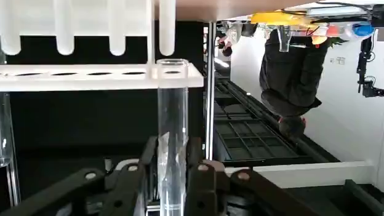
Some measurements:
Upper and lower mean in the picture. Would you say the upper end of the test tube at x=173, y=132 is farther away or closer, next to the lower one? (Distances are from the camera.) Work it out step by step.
Ends: upper x=175, y=59; lower x=170, y=215
Axis, lower to upper (right, down, forward): [0.03, -0.98, -0.20]
Result: Closer
